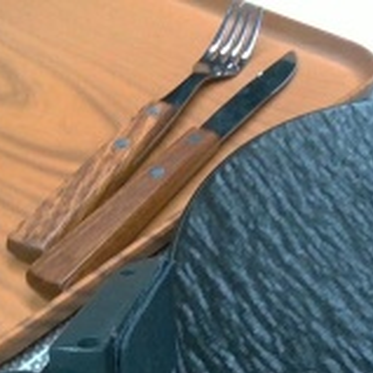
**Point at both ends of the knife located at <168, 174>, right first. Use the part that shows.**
<296, 55> and <40, 293>

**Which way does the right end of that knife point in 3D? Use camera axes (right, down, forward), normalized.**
(0.51, -0.51, 0.70)

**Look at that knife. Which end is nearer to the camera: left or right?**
Left.

